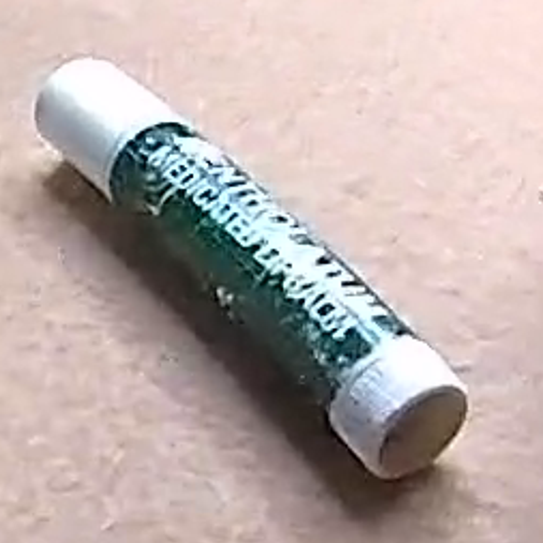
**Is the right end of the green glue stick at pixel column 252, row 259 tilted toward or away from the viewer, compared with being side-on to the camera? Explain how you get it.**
Ends: right column 438, row 461; left column 45, row 78
Axis, left to right (right, down, forward): [0.58, 0.58, -0.56]
Result: toward

